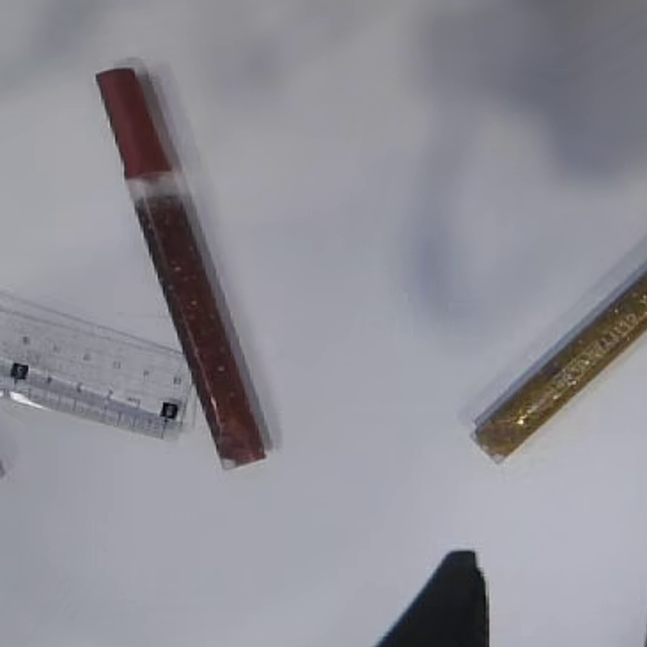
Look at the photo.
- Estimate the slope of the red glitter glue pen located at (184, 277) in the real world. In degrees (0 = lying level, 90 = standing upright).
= 1 degree
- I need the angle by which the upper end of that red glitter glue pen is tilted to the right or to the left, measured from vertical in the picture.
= 18 degrees left
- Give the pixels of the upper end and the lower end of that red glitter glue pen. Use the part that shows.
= (116, 68) and (245, 464)
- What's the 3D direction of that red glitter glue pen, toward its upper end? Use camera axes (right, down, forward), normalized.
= [-0.27, -0.96, -0.03]
